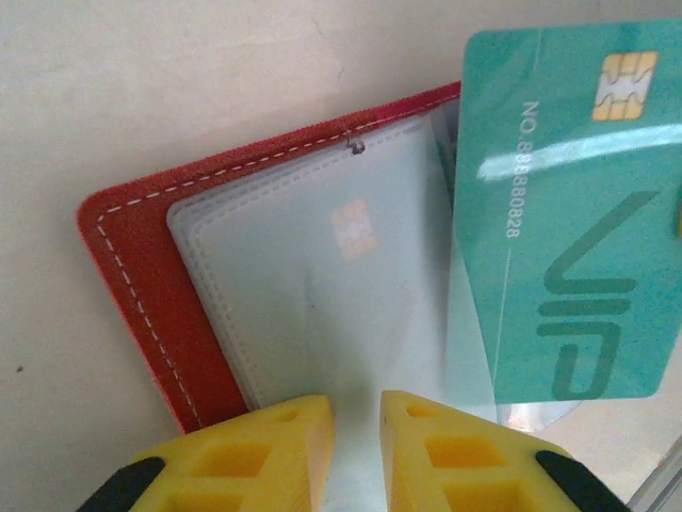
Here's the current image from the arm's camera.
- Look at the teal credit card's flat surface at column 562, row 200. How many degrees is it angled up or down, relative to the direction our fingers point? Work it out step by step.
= Normal (right, down, forward): [-0.15, 0.49, -0.86]
Fingers: [0.01, -0.43, 0.90]
Result: 4° down
